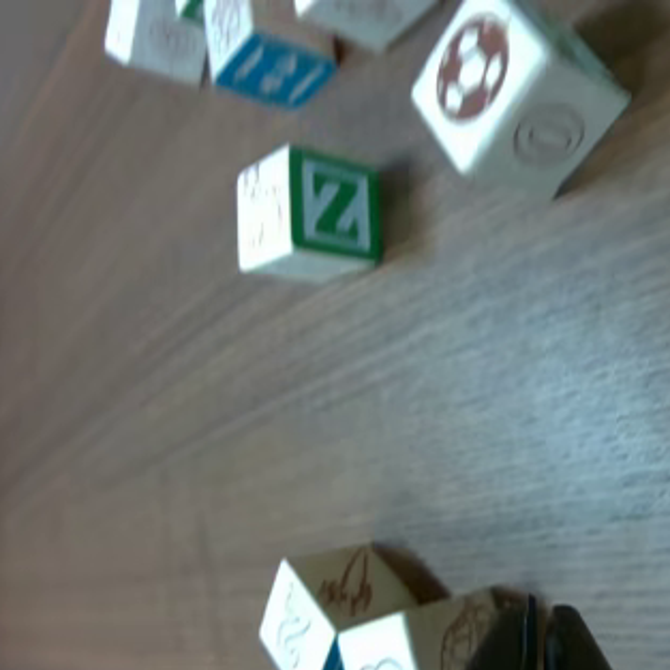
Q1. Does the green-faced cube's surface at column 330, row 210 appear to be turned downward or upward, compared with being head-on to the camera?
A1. up

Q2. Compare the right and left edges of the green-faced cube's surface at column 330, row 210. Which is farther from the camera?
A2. right

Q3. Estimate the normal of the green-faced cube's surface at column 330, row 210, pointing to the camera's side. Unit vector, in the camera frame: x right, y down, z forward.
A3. (0.54, -0.12, -0.84)

